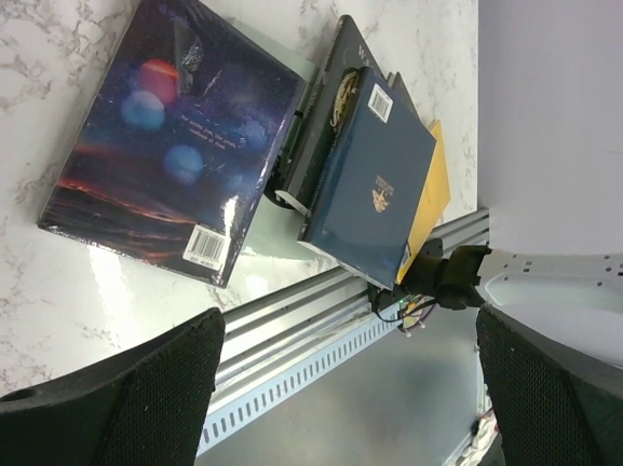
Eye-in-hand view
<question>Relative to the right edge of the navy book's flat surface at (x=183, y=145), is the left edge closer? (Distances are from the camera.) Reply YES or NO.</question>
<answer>YES</answer>
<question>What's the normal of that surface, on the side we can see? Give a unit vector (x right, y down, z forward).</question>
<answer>x=0.54, y=0.06, z=-0.84</answer>
